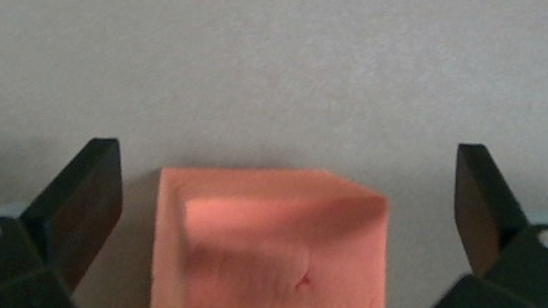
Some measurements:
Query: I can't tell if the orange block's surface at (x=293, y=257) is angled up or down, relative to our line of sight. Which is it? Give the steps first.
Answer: Normal (right, down, forward): x=0.01, y=0.19, z=-0.98
Result: Down
